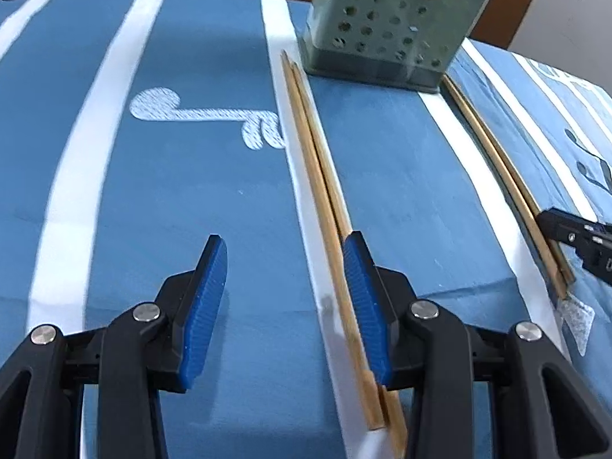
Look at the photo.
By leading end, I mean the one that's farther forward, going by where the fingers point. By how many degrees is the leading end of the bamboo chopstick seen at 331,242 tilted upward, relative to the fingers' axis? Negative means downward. 34
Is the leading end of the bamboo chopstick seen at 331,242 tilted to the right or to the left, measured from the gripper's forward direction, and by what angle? Left by 10°
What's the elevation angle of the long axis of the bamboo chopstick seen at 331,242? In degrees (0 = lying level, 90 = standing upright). 1°
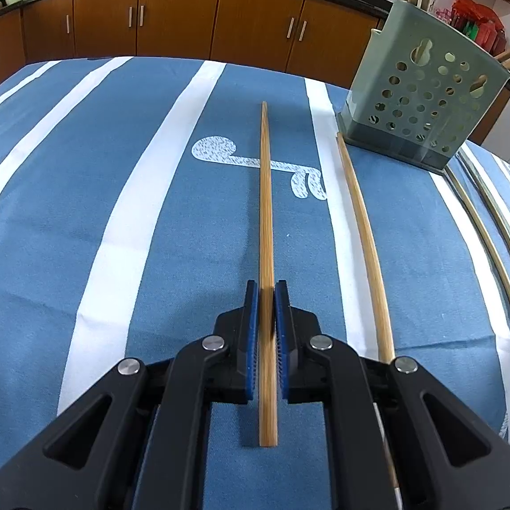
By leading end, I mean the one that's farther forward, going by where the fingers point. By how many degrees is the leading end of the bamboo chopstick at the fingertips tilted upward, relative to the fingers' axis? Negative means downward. 34
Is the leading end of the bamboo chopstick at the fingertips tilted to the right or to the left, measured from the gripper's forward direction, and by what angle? 0°
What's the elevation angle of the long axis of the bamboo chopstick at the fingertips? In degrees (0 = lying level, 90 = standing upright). 1°
